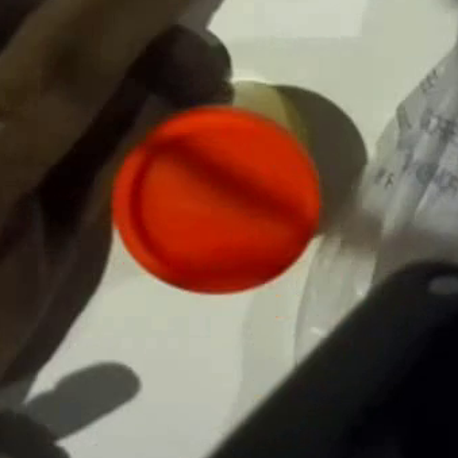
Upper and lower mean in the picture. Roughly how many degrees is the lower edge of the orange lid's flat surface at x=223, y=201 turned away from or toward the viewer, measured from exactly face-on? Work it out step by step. Normal (right, down, forward): (-0.20, 0.39, -0.90)
Result: away from the viewer by 22°
